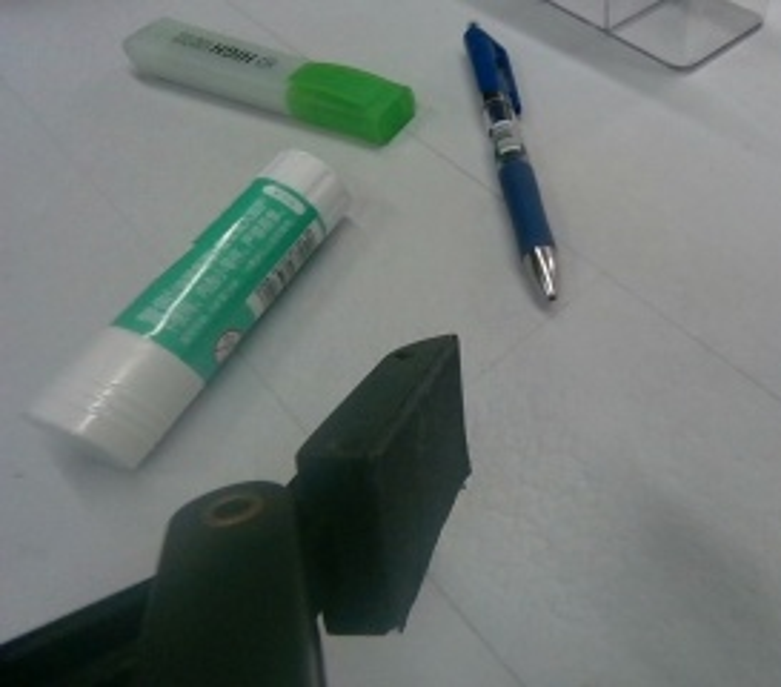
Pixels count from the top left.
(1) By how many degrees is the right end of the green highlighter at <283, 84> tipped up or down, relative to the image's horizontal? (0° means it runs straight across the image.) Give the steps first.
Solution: Ends: right <411, 122>; left <124, 36>
Result: 17° down
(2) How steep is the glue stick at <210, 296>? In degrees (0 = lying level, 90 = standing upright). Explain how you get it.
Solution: Ends: upper <326, 165>; lower <75, 448>
Axis, lower to upper (right, down, forward): x=0.49, y=-0.79, z=0.38
Up: x=-0.27, y=-0.55, z=-0.79
Result: 0°
